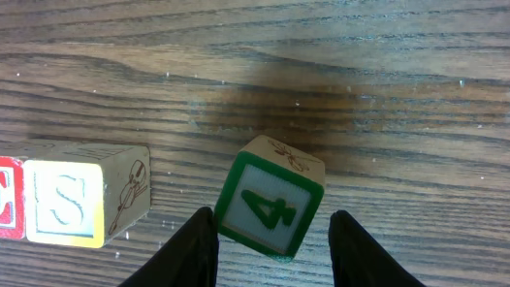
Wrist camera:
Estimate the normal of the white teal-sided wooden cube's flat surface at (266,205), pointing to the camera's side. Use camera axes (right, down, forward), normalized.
[-0.05, 0.02, -1.00]
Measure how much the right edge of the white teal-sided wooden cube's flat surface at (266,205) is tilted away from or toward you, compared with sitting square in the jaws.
2 degrees away
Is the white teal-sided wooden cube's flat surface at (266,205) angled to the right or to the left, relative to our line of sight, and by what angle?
1 degree left
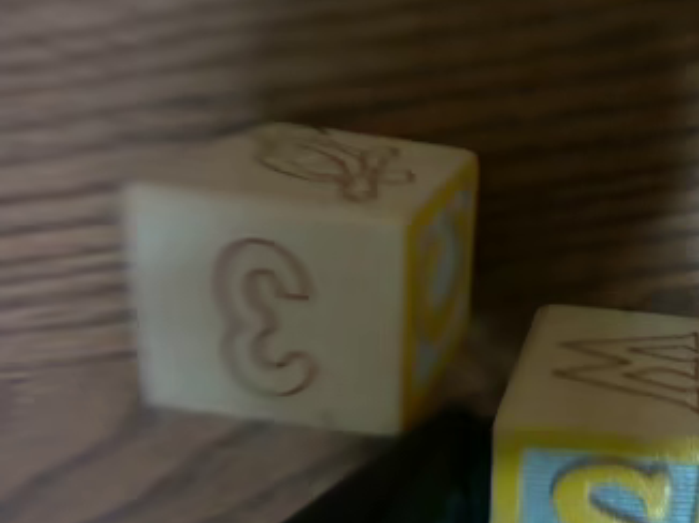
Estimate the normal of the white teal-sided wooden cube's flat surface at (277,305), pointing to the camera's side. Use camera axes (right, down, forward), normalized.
[-0.40, 0.39, -0.83]
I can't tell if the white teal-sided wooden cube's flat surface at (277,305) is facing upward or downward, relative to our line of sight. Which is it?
Down
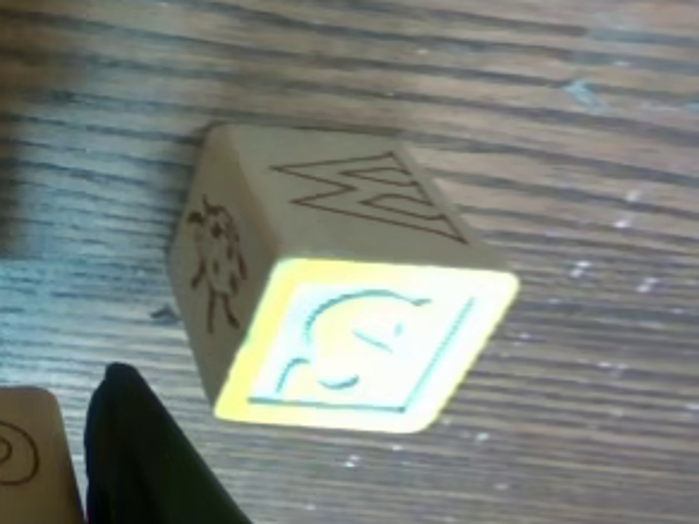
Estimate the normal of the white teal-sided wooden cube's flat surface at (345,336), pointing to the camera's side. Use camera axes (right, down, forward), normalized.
[0.35, 0.64, -0.68]
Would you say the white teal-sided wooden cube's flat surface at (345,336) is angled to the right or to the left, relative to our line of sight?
Right
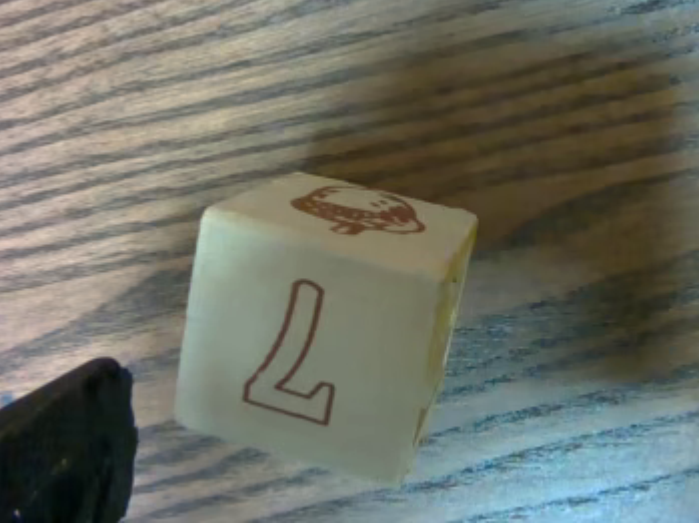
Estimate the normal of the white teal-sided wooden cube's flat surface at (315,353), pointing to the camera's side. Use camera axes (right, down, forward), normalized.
[-0.29, 0.28, -0.92]
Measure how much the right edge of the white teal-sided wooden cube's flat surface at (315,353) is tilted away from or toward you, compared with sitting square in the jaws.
6 degrees toward
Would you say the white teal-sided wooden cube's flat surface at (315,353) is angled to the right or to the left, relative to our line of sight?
Left
